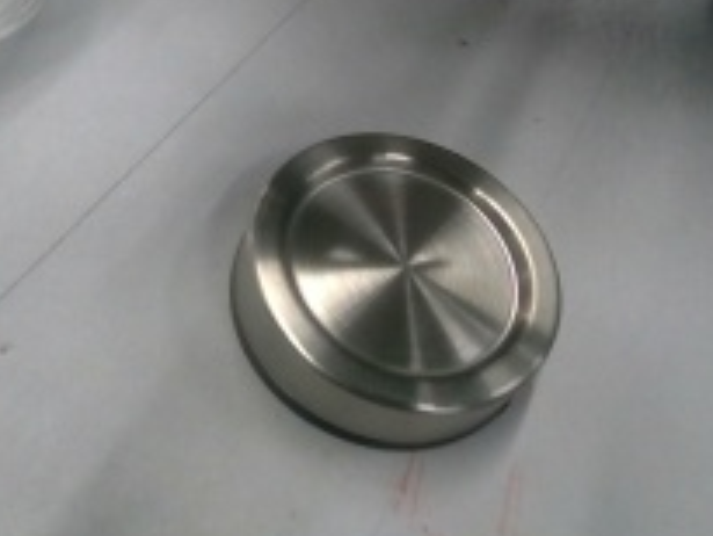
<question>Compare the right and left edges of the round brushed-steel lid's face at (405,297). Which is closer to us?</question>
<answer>Left.</answer>
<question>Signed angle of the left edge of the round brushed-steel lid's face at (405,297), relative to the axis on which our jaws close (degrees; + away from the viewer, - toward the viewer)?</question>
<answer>-14</answer>
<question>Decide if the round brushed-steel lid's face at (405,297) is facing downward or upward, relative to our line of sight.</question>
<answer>Up.</answer>
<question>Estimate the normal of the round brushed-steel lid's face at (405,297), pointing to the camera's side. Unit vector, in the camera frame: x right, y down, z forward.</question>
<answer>[0.29, -0.48, -0.83]</answer>
